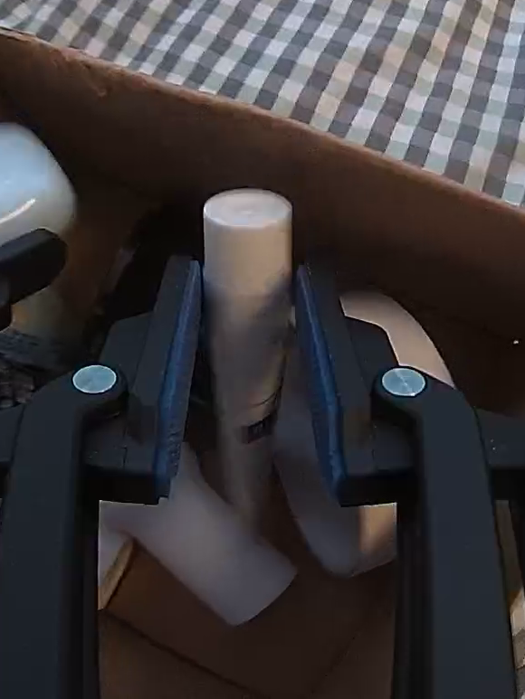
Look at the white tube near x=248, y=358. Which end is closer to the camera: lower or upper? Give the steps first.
Ends: upper x=254, y=190; lower x=241, y=524
Axis, lower to upper (right, down, forward): [0.04, -0.67, -0.74]
Result: upper
